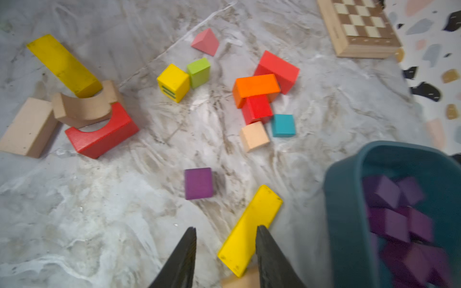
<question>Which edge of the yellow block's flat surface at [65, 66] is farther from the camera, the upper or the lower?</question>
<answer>Upper.</answer>
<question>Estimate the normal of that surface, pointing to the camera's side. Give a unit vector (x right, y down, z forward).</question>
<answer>(0.17, -0.30, -0.94)</answer>
